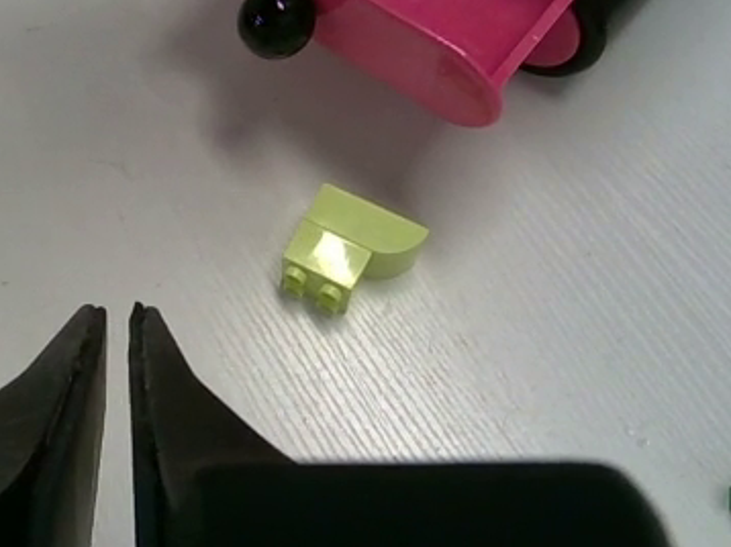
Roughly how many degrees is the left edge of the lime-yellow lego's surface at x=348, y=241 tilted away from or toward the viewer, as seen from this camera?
5 deg toward

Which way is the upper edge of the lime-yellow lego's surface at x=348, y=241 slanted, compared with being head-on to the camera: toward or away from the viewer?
away

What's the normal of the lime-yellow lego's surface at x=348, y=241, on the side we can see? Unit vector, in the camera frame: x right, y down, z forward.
[0.10, -0.35, -0.93]

